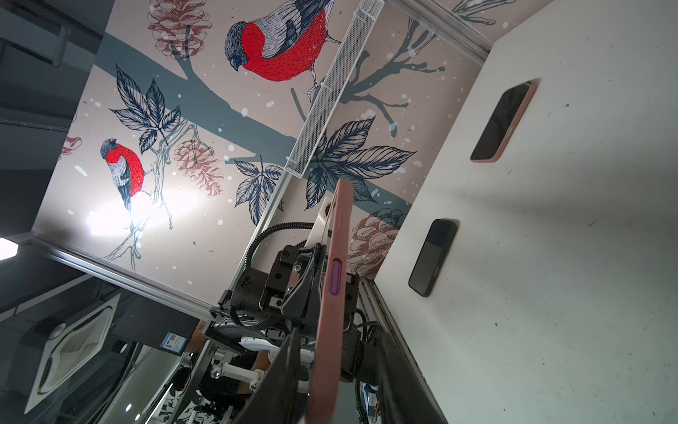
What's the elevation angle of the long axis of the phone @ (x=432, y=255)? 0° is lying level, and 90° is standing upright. 1°.
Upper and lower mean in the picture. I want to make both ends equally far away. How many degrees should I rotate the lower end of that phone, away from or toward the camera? Turn it away from the camera by 3°.
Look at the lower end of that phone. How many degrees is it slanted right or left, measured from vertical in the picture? Left by 23°.
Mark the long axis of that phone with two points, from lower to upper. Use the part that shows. (x=416, y=293) and (x=447, y=218)
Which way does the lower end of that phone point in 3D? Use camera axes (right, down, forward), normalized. [-0.43, 0.90, -0.04]
